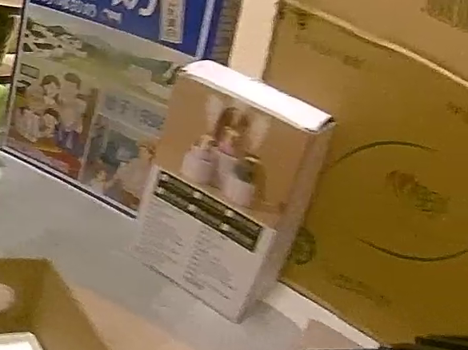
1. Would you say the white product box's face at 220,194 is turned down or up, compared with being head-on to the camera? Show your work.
Normal (right, down, forward): x=-0.33, y=0.16, z=-0.93
Result: down
